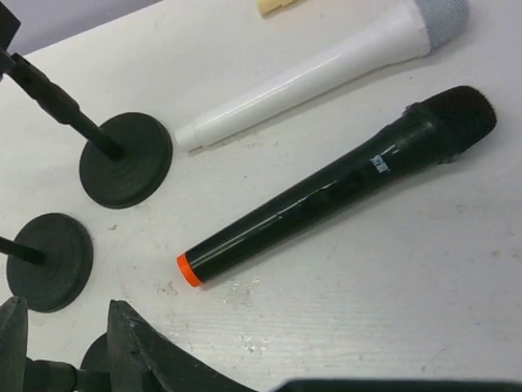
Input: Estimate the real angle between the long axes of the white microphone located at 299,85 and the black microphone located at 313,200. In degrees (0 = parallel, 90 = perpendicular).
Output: 12 deg
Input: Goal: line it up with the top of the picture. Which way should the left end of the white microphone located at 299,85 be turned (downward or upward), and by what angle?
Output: turn it upward by 26 deg
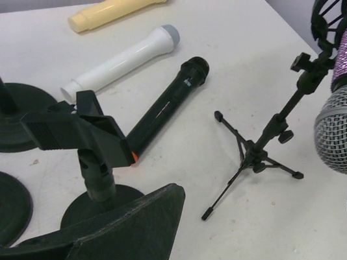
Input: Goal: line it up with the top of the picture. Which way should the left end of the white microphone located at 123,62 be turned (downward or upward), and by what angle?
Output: turn it upward by 30 deg
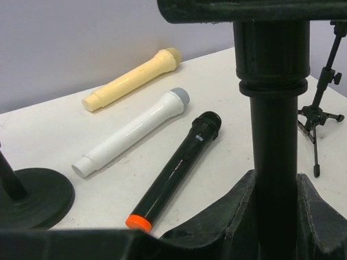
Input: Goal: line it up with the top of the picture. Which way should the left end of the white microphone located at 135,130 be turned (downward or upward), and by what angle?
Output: turn it upward by 37 deg
